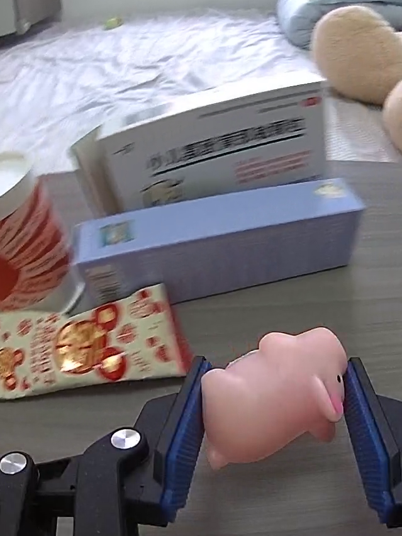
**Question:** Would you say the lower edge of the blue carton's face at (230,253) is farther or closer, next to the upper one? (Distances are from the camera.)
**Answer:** Farther.

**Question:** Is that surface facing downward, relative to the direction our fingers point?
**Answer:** Yes.

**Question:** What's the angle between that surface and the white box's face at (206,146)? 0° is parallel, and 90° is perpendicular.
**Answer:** 5°.

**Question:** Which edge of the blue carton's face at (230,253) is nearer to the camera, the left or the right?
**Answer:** The left edge.

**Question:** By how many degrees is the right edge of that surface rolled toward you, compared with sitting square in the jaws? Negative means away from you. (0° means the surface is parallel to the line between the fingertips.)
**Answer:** -19

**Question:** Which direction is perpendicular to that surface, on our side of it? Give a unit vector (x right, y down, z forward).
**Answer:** [0.20, 0.67, -0.72]

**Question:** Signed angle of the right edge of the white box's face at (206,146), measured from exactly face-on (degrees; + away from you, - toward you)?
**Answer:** 11

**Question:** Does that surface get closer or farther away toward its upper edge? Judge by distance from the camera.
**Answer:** Closer.

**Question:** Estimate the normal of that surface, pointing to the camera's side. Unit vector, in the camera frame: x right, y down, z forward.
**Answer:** [0.18, 0.60, -0.78]

